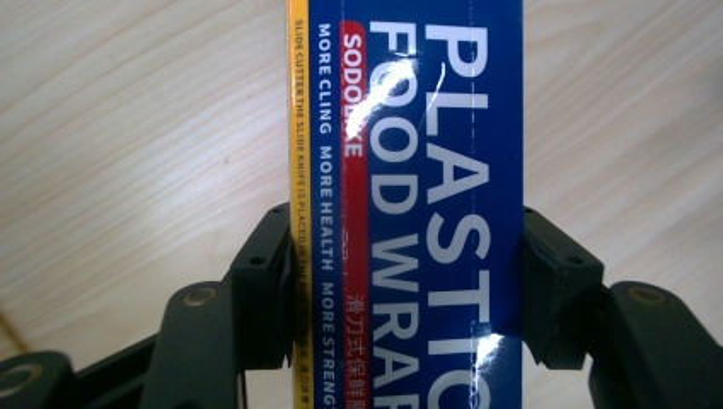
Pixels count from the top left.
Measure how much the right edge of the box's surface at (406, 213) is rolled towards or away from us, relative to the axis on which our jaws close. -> away by 4°
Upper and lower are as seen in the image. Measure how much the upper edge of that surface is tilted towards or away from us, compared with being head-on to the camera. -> towards by 4°
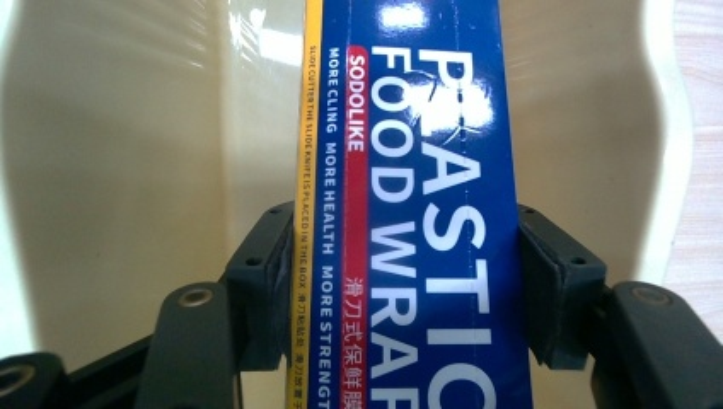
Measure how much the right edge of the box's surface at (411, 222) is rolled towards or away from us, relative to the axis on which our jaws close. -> away by 3°
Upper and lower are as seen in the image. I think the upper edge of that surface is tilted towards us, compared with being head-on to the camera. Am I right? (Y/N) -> N
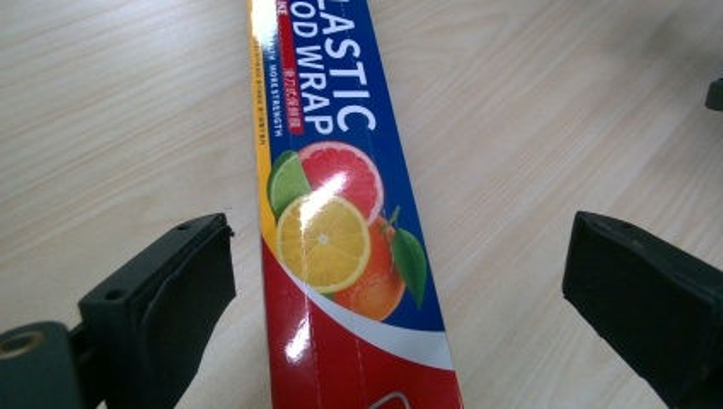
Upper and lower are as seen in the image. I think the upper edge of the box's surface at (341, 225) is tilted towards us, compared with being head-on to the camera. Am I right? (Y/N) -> N
